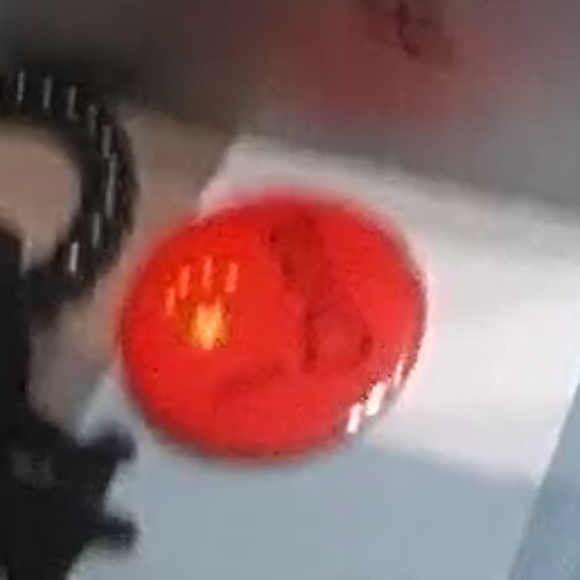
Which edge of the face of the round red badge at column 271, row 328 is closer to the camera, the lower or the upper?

lower

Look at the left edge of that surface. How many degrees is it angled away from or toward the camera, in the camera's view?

10° away

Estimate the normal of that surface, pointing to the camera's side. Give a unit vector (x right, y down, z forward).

(-0.15, -0.48, -0.87)

